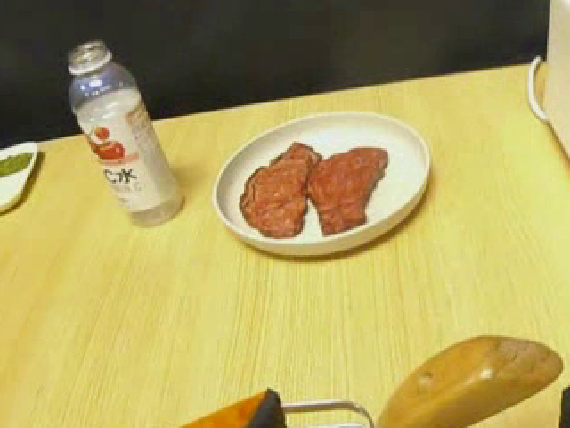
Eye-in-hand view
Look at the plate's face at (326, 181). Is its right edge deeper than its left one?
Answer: no
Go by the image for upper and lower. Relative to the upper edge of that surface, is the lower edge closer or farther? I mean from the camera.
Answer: closer
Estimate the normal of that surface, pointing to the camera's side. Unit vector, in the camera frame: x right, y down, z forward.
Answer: [-0.23, -0.69, -0.69]
